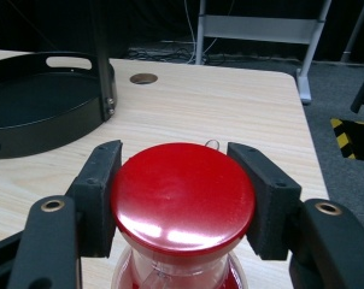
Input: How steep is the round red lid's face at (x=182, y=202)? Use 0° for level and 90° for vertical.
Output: 2 deg
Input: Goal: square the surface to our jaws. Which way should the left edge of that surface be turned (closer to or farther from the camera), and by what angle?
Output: Turn it closer to the camera by 1 deg
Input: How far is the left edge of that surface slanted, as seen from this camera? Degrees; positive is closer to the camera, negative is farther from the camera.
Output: 6
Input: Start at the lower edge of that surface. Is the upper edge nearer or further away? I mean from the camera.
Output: Further away
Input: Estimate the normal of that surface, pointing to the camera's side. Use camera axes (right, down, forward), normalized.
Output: [0.07, -0.78, -0.62]
